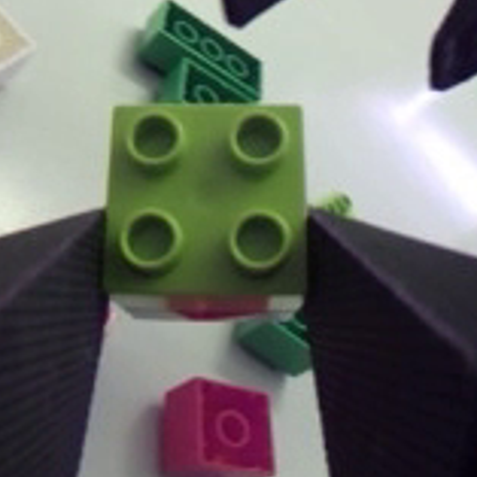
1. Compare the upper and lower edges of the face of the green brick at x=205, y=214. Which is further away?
Upper.
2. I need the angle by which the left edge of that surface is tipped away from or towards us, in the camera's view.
Away by 3°.
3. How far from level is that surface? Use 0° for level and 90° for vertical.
44°.
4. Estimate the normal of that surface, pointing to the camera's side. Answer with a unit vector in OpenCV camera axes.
(-0.01, -0.28, -0.96)
